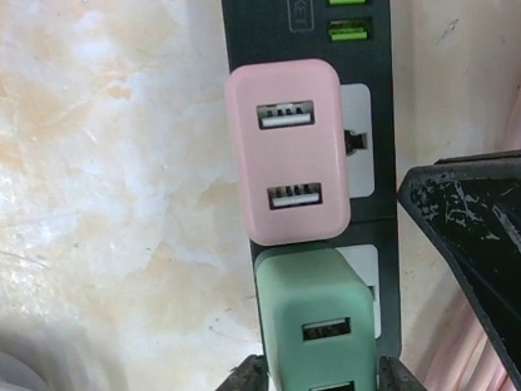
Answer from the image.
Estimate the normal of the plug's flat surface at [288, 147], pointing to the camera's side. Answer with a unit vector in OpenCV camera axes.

x=0.02, y=0.14, z=-0.99

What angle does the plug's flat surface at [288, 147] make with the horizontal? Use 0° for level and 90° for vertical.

2°.

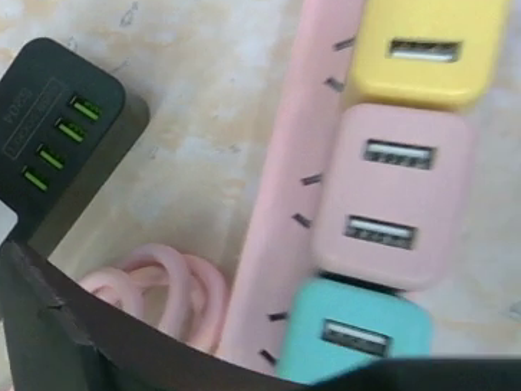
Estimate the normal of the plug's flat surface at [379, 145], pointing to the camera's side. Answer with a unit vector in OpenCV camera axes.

x=-0.07, y=-0.15, z=-0.99

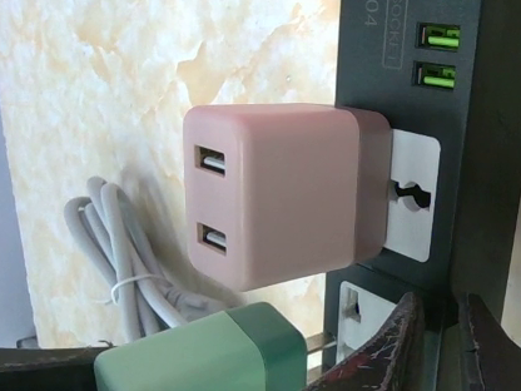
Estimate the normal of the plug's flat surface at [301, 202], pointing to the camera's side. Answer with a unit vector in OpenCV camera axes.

x=0.48, y=0.19, z=-0.86

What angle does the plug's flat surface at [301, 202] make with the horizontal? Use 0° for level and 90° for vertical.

85°.

